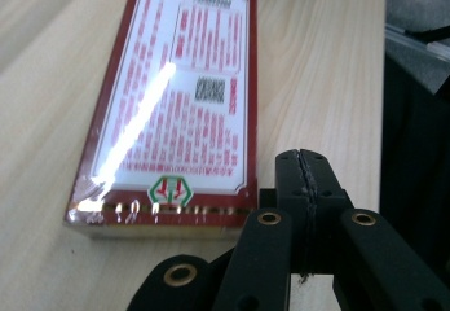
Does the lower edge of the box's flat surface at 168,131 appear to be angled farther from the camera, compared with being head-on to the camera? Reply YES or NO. NO
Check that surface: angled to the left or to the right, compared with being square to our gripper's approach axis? right
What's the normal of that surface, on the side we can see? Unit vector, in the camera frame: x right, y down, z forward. x=0.08, y=-0.41, z=-0.91
